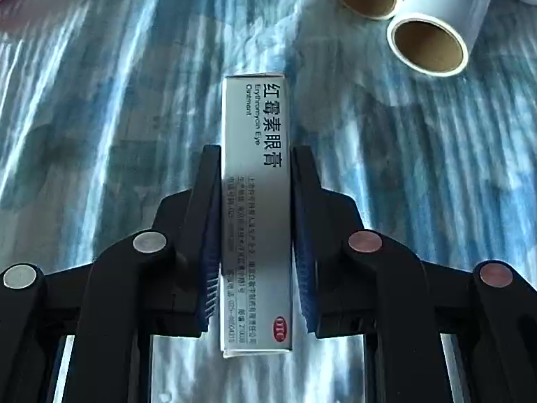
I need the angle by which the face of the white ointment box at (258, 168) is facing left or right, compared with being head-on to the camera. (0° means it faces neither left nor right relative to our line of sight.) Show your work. Normal (right, down, forward): (0.02, -0.11, -0.99)
Result: 0 degrees
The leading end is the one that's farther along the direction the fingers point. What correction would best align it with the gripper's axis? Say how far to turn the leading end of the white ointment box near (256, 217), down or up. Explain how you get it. Ends: upper (258, 73); lower (254, 358)
Axis, lower to upper (right, down, forward): (0.01, -1.00, 0.08)
Fingers: (-0.03, -0.59, 0.81)
Result: Turn it 50 degrees down
